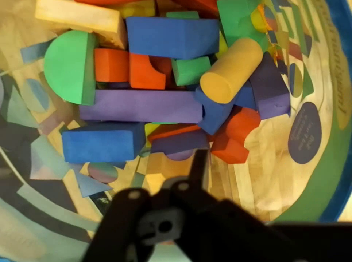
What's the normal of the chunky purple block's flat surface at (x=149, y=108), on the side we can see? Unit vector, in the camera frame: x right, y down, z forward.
(-0.26, 0.12, -0.96)
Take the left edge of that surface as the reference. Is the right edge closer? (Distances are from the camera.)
yep
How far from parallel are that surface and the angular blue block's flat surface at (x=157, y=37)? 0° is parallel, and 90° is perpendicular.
21 deg
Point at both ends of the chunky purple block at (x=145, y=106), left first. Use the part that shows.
(x=79, y=105) and (x=202, y=108)
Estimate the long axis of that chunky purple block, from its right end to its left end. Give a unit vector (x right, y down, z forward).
(-0.97, -0.03, 0.25)
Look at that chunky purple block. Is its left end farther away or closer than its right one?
farther away
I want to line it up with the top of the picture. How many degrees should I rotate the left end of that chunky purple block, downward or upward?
turn it 1 deg downward
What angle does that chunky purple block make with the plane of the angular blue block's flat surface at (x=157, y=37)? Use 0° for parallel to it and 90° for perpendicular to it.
13 deg
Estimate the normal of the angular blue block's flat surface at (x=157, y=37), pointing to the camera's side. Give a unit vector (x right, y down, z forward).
(-0.46, 0.40, -0.80)
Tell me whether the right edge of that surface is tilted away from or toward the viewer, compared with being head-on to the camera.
toward the viewer
